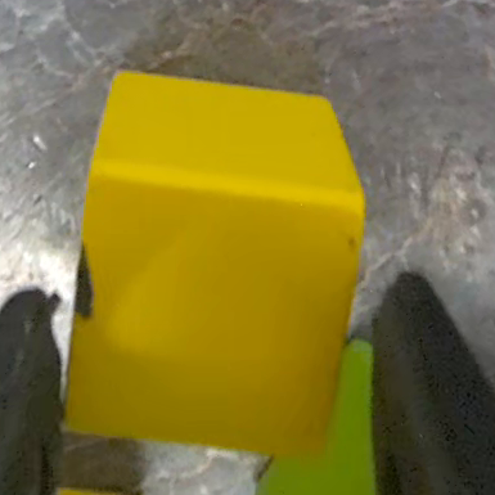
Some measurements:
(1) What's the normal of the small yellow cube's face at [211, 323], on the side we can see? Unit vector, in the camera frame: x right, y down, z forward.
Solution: (0.06, 0.44, -0.89)
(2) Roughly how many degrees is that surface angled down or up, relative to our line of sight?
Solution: Down by 30 degrees.
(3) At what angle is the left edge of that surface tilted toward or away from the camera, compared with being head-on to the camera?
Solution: Toward by 2 degrees.
